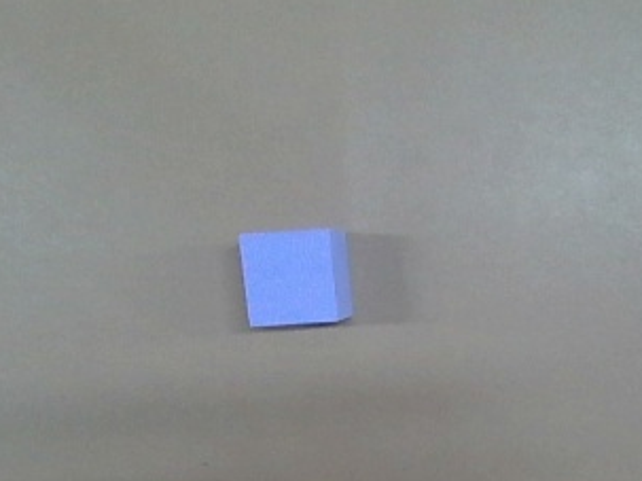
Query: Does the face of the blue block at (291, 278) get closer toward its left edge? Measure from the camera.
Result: No
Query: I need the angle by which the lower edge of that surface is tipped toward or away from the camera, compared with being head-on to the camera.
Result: Away by 3 degrees
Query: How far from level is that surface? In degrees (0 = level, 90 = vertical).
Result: 1 degree
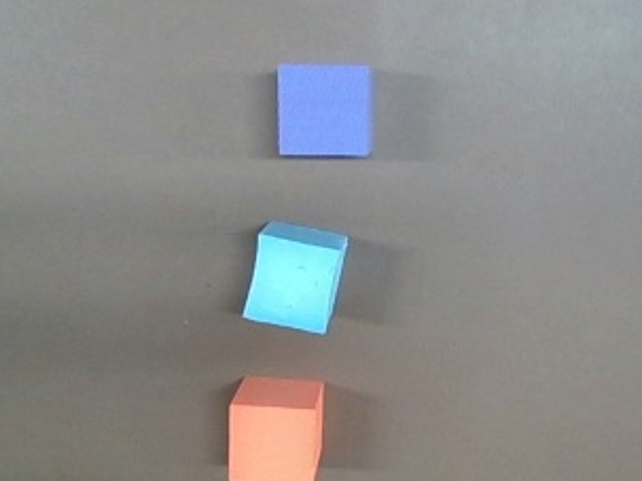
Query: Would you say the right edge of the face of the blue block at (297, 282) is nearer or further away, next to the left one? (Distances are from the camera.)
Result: Nearer
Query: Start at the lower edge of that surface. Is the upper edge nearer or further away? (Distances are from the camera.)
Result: Nearer
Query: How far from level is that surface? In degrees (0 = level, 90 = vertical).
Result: 4 degrees
